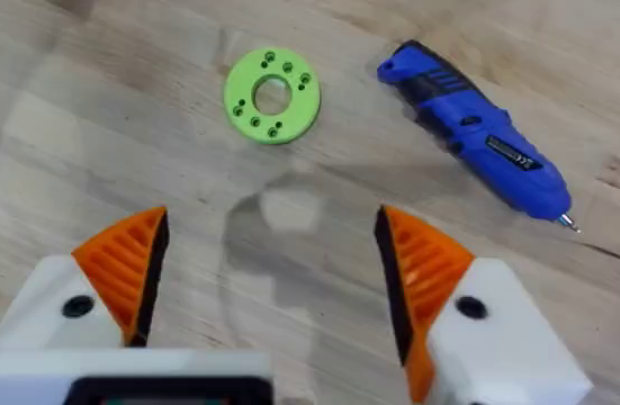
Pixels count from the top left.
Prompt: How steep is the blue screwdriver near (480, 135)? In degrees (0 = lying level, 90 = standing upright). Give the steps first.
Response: Ends: lower (577, 233); upper (395, 49)
Axis, upper to lower (right, down, forward): x=0.68, y=0.73, z=0.03
Up: x=0.05, y=0.06, z=-1.00
Result: 2°.

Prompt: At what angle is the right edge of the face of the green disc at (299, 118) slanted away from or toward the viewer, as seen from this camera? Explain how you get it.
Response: Normal (right, down, forward): x=0.04, y=0.07, z=-1.00
Result: 1° away from the viewer.

